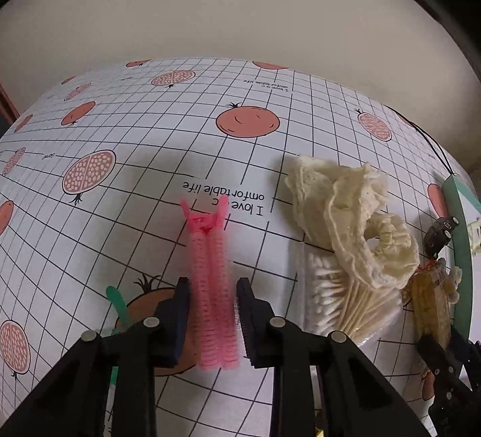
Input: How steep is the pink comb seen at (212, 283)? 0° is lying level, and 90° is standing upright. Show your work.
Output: Ends: upper (203, 197); lower (220, 369)
Axis, lower to upper (right, down, forward): x=-0.16, y=-0.88, z=0.45
Up: x=0.06, y=-0.46, z=-0.89
Result: 0°.
